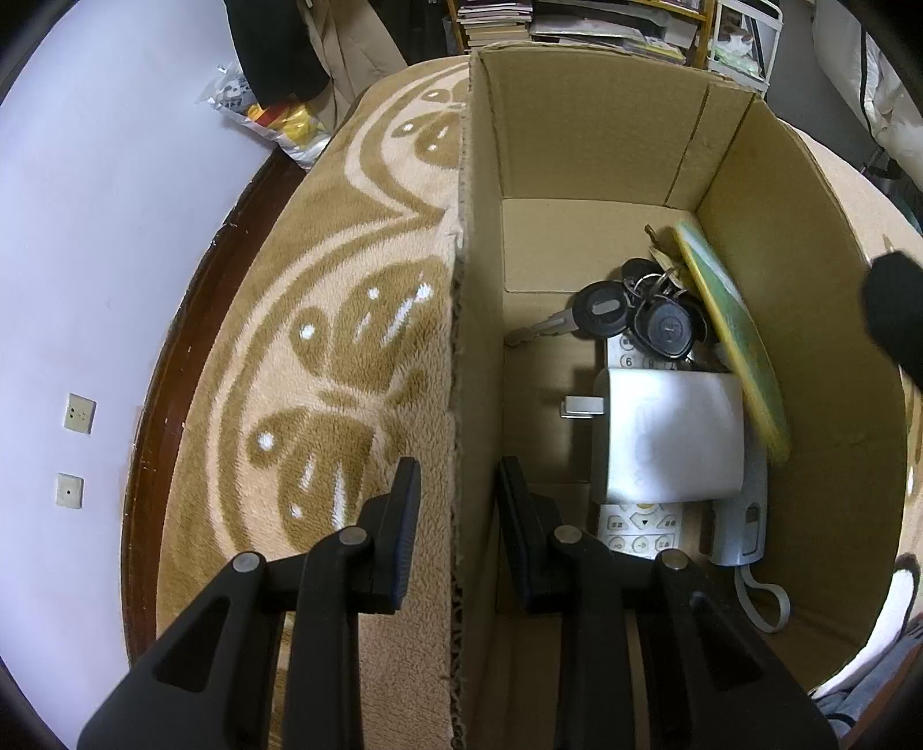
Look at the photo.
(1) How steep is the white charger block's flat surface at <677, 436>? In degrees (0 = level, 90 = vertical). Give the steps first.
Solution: Normal (right, down, forward): (-0.06, -0.25, -0.97)
Up: (-0.21, -0.32, -0.92)
Result: 10°.
